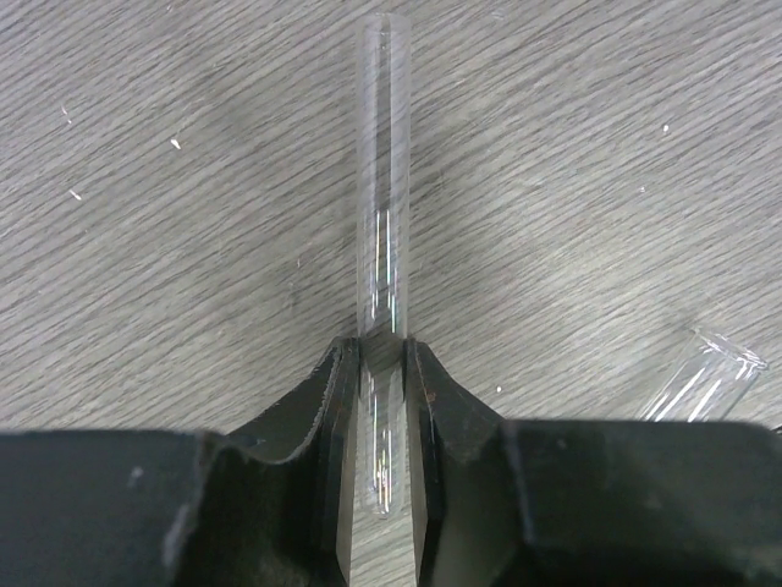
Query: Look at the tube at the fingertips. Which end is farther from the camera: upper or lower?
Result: The lower end
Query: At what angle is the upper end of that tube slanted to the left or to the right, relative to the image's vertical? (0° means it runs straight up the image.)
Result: 0 deg
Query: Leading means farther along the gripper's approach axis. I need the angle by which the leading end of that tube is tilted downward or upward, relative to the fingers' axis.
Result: 51 deg upward
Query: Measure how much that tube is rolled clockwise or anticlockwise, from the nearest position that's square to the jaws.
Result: 0 deg
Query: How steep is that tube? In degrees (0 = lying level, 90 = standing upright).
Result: 0 deg
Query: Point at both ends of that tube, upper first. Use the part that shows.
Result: (383, 14) and (381, 516)
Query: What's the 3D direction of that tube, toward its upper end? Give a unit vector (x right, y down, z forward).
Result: [0.01, -0.98, -0.18]
